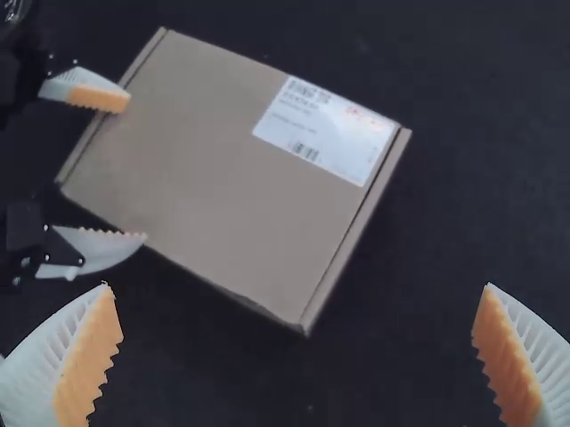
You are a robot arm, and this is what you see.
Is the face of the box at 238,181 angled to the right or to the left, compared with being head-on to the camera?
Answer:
left
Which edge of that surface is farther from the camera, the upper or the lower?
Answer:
upper
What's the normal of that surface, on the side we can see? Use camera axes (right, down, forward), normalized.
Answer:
[-0.11, -0.28, -0.95]
